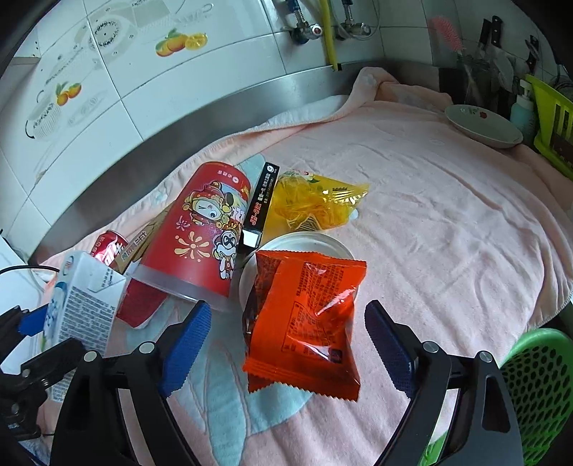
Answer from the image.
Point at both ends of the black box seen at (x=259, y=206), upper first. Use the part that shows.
(x=272, y=163) and (x=248, y=249)
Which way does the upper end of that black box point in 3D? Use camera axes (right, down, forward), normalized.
x=0.11, y=-0.77, z=0.62
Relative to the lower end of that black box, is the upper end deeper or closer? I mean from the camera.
deeper
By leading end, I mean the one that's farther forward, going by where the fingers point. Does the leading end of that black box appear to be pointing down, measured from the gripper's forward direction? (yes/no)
no
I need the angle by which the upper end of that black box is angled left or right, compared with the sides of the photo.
right by 15 degrees
